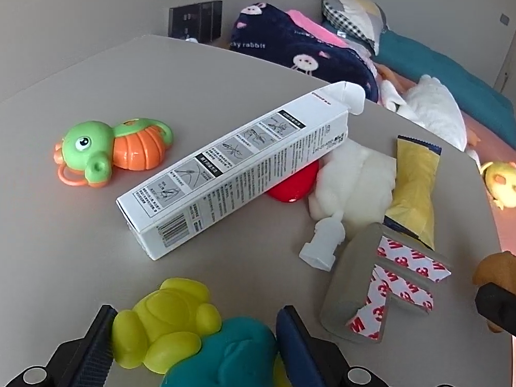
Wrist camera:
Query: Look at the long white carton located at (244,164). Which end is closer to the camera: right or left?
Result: The left end
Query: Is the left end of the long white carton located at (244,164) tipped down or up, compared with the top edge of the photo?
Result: Down
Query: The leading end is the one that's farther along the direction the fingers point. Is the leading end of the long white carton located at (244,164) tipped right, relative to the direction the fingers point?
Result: Yes
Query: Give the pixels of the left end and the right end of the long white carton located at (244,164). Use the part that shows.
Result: (133,235) and (358,99)
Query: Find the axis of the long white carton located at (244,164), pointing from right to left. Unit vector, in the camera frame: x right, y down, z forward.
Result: x=-0.77, y=0.50, z=-0.39
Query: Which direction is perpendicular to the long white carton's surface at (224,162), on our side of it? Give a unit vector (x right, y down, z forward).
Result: x=0.04, y=-0.59, z=-0.80
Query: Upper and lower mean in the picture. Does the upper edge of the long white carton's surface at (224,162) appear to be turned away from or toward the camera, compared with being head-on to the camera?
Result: Away from the camera
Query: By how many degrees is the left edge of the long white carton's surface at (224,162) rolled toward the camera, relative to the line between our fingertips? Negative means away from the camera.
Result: -7
